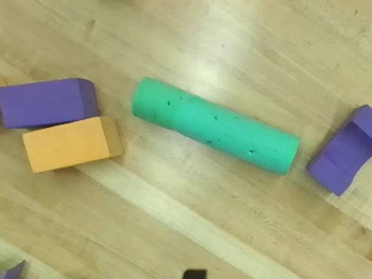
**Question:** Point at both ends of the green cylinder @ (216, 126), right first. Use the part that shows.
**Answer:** (292, 160) and (136, 90)

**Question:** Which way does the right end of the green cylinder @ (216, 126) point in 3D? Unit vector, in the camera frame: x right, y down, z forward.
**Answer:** (0.90, 0.39, -0.22)

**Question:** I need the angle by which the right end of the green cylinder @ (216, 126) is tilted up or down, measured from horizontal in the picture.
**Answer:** Down by 24 degrees

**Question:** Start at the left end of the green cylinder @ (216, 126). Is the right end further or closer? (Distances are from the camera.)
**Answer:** Closer

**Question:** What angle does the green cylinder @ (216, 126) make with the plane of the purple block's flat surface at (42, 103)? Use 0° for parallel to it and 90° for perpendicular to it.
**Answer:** 4 degrees

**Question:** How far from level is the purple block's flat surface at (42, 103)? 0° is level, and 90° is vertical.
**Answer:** 1 degree

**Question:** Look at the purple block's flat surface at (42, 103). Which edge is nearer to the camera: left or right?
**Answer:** The right edge

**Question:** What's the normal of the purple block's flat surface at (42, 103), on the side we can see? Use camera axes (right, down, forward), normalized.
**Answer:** (-0.16, -0.02, -0.99)

